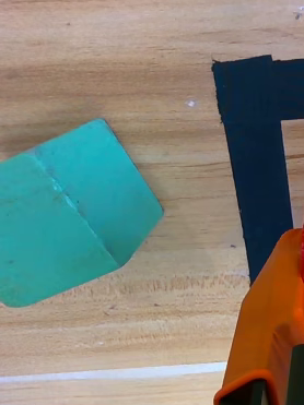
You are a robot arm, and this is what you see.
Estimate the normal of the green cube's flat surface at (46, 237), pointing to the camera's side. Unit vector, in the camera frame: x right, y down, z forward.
[-0.33, 0.38, -0.86]

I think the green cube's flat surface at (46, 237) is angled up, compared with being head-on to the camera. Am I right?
no

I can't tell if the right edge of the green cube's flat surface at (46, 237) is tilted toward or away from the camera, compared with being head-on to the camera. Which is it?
toward the camera

